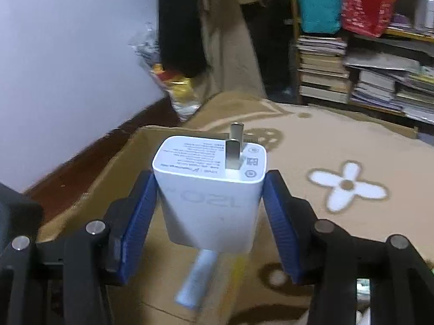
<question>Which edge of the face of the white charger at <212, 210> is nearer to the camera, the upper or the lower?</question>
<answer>the upper edge</answer>
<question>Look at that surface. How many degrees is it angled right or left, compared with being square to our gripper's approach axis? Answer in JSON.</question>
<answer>{"direction": "left", "degrees": 11}</answer>
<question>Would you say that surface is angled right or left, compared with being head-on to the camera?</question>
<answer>left</answer>
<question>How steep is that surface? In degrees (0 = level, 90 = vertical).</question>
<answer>76°</answer>
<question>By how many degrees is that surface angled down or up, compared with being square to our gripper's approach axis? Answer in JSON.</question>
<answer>{"direction": "down", "degrees": 5}</answer>
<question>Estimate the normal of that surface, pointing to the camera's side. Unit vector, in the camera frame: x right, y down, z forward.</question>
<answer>(-0.16, 0.51, -0.84)</answer>
